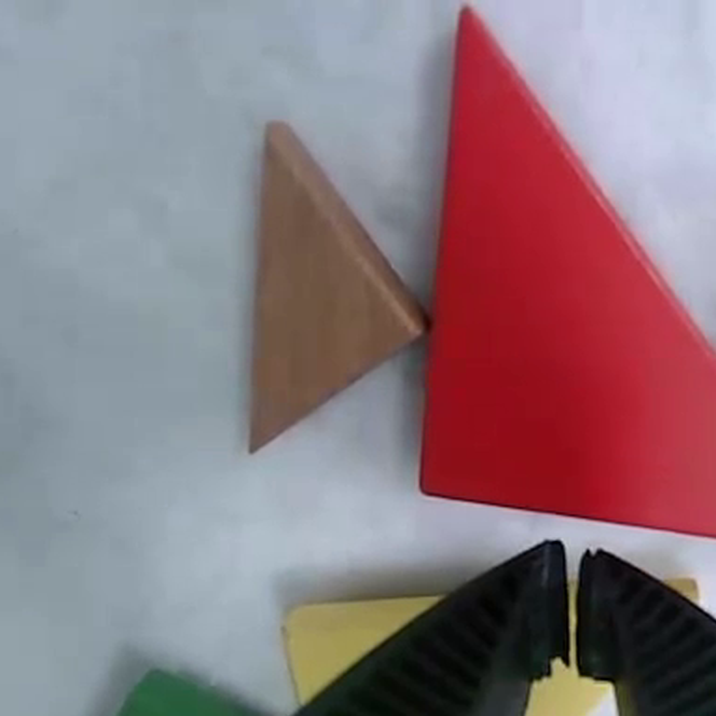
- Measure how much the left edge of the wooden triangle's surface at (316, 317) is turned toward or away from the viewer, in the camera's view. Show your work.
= Normal (right, down, forward): x=-0.37, y=0.23, z=-0.90
Result: 24 degrees away from the viewer
